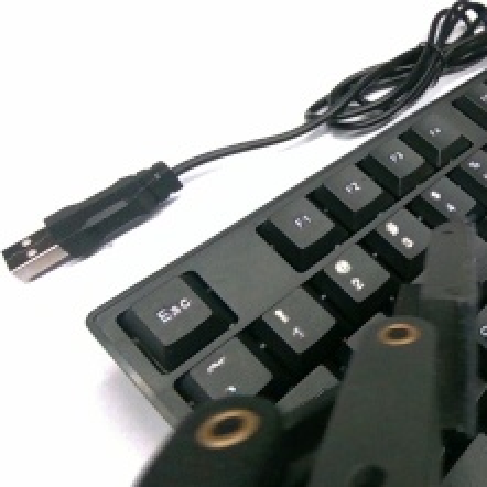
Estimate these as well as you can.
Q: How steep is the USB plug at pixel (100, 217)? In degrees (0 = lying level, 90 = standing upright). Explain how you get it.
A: Ends: right (175, 172); left (10, 270)
Axis, left to right (right, down, forward): (0.78, -0.62, 0.13)
Up: (-0.16, -0.55, -0.82)
Result: 6°
